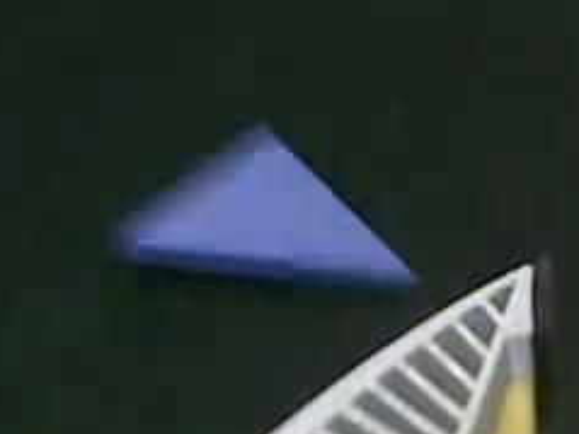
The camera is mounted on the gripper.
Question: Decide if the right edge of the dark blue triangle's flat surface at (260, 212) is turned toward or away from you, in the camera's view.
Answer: away from me

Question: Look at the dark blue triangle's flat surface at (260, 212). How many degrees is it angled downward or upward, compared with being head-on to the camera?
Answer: upward by 43 deg

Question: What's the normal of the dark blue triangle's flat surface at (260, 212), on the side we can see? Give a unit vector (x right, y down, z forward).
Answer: (0.23, -0.66, -0.72)

